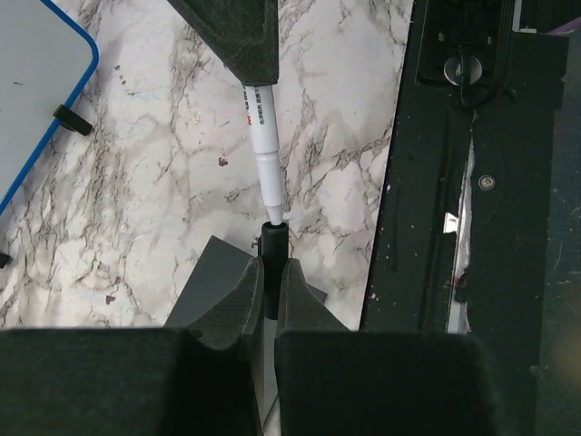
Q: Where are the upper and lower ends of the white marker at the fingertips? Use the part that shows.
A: [258, 84] and [277, 224]
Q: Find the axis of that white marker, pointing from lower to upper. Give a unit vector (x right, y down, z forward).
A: x=-0.11, y=-0.90, z=-0.43
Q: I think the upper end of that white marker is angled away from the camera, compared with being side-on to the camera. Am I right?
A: no
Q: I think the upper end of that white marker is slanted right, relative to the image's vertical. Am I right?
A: no
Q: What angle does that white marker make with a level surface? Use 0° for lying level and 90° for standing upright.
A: 39 degrees
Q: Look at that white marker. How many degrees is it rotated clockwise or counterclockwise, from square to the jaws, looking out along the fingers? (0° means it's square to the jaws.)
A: counterclockwise by 7 degrees
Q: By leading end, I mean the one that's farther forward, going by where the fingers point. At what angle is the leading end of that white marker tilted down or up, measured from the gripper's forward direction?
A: up by 66 degrees
